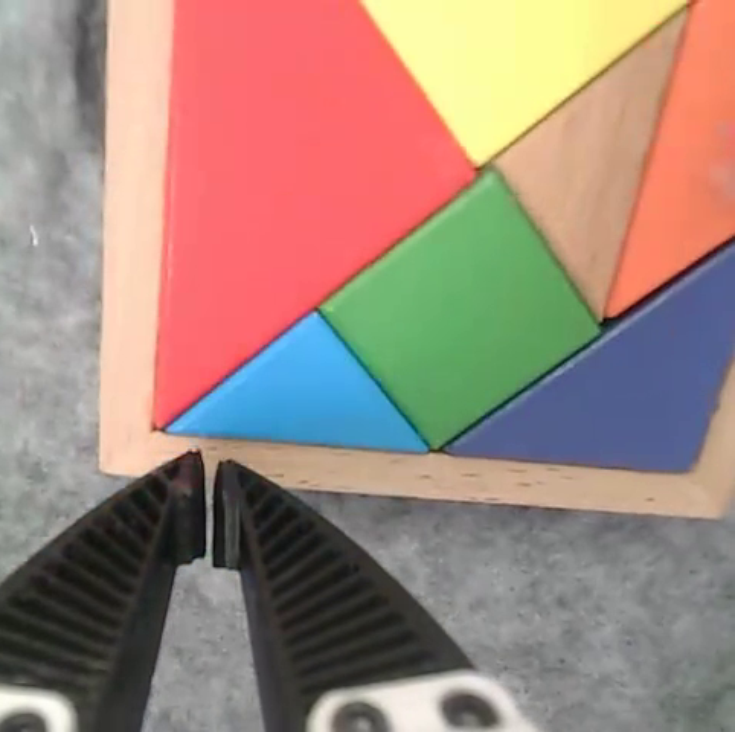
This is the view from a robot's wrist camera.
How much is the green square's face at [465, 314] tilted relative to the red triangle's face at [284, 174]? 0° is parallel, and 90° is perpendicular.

1 degree

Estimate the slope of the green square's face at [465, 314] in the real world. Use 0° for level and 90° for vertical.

2 degrees

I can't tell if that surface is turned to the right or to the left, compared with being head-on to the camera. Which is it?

Right

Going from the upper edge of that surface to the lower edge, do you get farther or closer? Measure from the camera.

Farther

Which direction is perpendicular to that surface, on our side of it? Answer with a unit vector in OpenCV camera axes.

x=0.20, y=0.30, z=-0.93

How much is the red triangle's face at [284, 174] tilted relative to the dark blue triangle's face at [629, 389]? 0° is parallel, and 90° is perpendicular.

3 degrees

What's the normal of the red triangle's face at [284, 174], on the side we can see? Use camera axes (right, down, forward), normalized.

x=0.18, y=0.30, z=-0.94

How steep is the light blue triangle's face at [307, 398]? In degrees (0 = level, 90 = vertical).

3 degrees

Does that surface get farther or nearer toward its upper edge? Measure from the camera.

Nearer

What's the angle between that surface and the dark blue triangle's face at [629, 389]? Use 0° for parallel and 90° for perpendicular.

2 degrees

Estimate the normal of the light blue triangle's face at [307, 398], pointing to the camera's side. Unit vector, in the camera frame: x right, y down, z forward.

x=0.19, y=0.32, z=-0.93

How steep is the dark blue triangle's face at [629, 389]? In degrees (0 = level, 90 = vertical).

3 degrees

